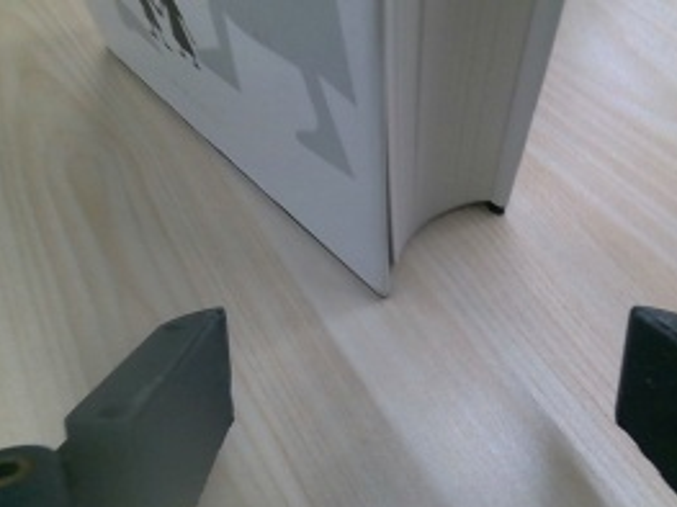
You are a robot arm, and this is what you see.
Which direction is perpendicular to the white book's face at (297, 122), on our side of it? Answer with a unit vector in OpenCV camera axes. (-0.75, 0.55, -0.38)
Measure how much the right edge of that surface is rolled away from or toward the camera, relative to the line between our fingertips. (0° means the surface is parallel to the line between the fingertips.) Toward the camera by 46 degrees
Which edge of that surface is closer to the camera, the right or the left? The right edge
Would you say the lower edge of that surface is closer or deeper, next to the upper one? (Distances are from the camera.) Deeper
